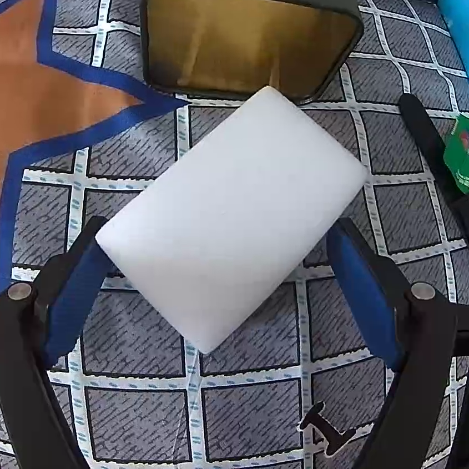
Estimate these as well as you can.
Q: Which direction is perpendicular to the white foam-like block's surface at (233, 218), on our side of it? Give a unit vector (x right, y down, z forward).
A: x=0.10, y=-0.15, z=-0.98
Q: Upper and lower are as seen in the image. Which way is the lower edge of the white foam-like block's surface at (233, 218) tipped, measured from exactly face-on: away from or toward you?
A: toward
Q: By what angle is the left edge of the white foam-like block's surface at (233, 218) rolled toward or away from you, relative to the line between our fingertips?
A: 3 degrees toward
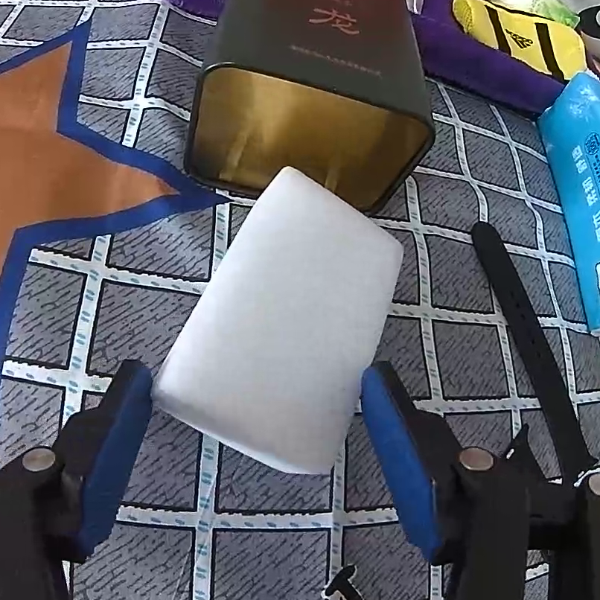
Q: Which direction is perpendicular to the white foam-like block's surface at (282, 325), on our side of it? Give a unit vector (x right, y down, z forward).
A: x=0.37, y=-0.27, z=-0.89
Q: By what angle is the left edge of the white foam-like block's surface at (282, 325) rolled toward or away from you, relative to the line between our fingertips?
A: 16 degrees toward
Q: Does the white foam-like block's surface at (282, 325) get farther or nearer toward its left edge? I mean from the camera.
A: nearer
